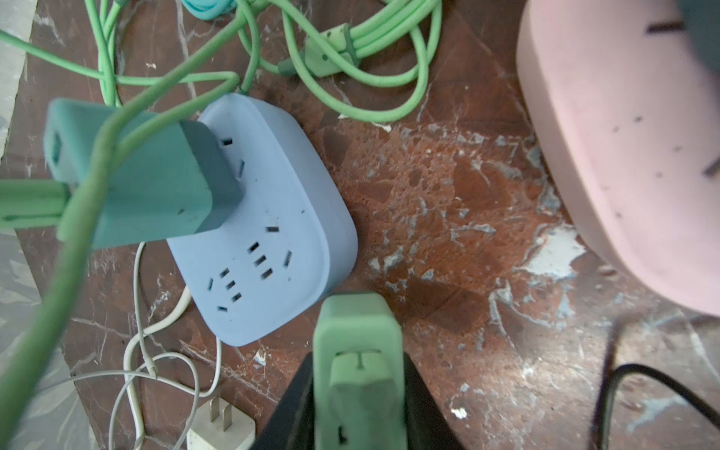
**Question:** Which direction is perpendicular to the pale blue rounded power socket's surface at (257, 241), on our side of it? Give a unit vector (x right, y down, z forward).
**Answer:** x=-0.40, y=0.15, z=-0.90

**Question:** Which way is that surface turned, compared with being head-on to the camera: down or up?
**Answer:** down

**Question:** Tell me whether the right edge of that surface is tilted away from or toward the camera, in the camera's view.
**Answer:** toward

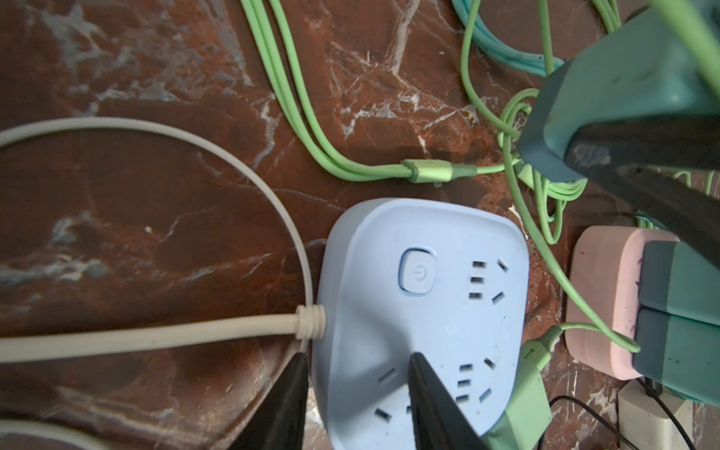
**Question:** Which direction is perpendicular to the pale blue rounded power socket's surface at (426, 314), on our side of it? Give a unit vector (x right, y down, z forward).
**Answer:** x=0.39, y=0.06, z=-0.92

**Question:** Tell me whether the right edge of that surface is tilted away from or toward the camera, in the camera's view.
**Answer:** away

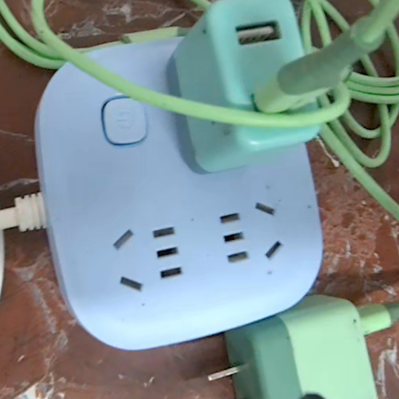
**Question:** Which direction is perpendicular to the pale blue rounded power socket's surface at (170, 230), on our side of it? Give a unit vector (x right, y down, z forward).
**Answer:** x=0.38, y=-0.07, z=-0.92

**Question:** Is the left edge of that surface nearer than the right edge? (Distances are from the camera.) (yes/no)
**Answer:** yes

